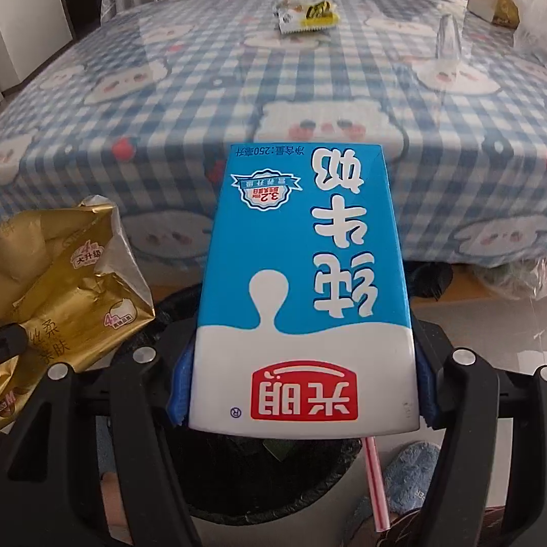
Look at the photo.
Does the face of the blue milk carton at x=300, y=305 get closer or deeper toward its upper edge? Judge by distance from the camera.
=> Deeper
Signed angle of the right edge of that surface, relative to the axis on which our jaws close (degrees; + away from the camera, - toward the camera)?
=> -1
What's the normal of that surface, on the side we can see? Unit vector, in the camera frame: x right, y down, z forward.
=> (-0.10, -0.42, -0.90)
